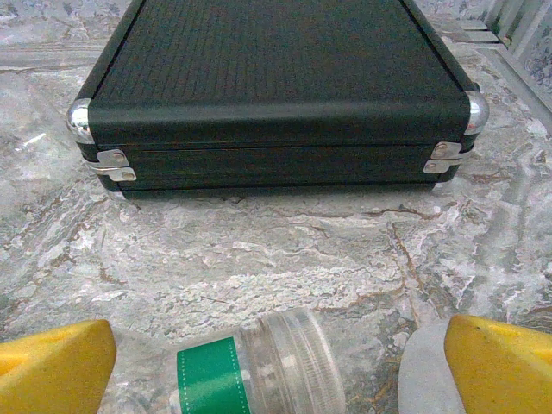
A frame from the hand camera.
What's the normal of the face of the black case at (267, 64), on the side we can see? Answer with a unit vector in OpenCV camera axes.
x=0.00, y=-0.60, z=-0.80
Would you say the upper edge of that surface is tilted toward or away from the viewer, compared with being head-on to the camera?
Away
